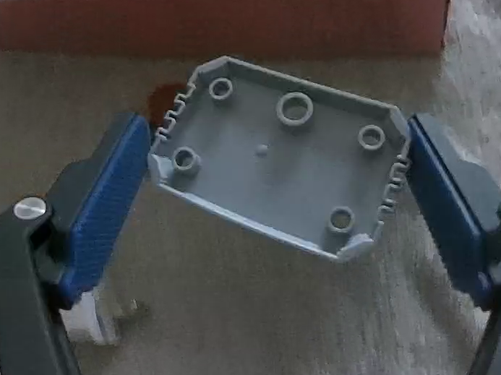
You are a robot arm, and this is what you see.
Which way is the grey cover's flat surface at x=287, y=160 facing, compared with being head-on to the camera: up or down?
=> Up.
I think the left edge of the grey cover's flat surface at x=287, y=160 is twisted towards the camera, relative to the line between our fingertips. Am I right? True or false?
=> False.
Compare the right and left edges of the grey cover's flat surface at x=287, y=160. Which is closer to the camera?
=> The right edge.
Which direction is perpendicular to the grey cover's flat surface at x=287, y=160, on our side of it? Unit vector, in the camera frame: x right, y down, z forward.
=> x=-0.24, y=-0.22, z=-0.95
